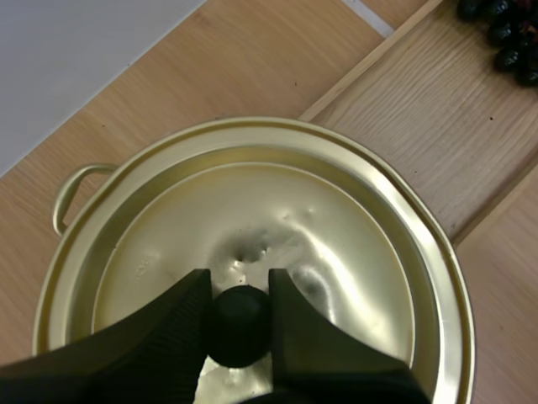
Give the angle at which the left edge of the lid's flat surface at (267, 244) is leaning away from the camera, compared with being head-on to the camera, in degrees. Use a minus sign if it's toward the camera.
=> 5
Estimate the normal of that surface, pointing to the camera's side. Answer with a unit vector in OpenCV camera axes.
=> (-0.08, -0.17, -0.98)
